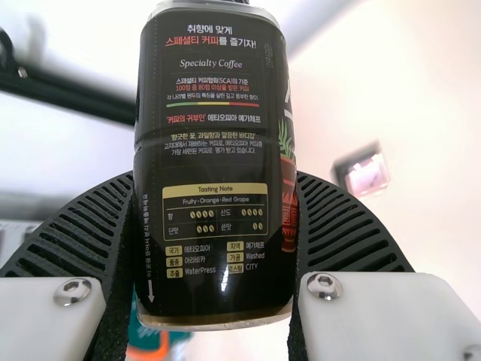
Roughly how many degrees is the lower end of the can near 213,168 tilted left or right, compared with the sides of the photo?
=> right by 1°
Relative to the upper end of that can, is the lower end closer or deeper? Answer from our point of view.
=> closer
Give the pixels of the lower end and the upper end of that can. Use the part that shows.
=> 217,329 and 209,0
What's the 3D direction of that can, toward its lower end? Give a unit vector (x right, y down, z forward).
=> x=0.04, y=0.99, z=-0.12
